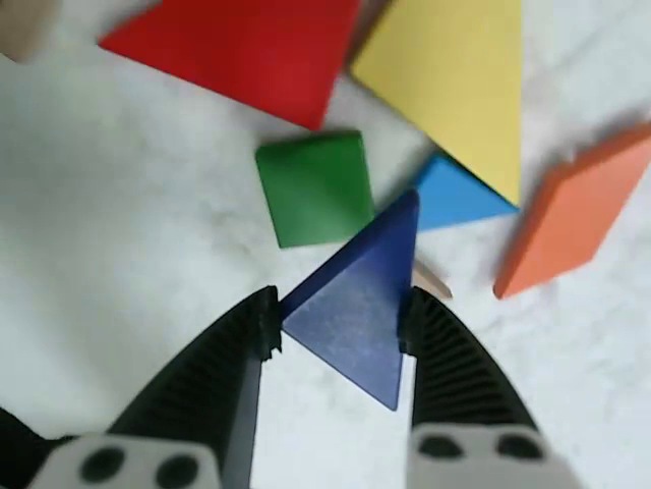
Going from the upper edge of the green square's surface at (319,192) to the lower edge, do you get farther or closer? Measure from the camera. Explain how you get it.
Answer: Normal (right, down, forward): (-0.07, 0.47, -0.88)
Result: Farther.
